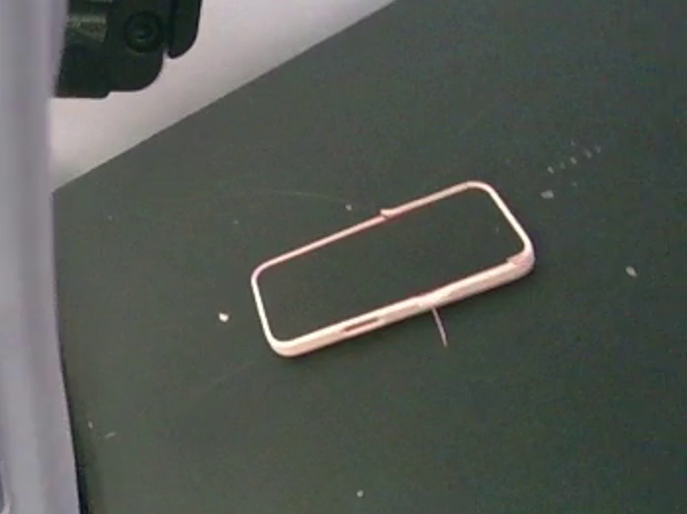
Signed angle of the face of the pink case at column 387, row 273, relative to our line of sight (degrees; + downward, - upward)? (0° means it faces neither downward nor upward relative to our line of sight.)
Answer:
-43
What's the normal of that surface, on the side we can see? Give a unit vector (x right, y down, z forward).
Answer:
(-0.26, -0.68, -0.69)
